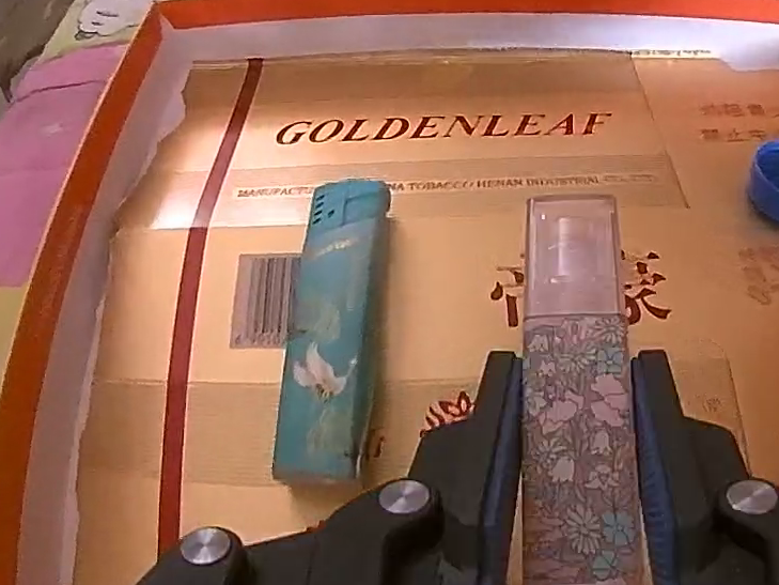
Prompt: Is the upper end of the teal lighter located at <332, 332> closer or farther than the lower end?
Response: farther

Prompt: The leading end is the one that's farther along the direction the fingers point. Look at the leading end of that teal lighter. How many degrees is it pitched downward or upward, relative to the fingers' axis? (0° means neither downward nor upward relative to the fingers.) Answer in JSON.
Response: {"direction": "up", "degrees": 40}

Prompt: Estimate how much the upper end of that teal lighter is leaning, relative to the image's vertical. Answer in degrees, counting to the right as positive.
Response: 6

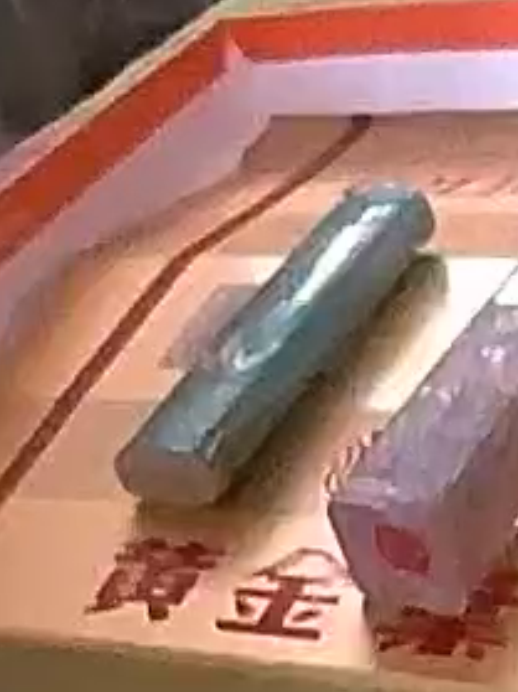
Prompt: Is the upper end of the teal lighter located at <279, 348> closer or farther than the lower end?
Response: farther

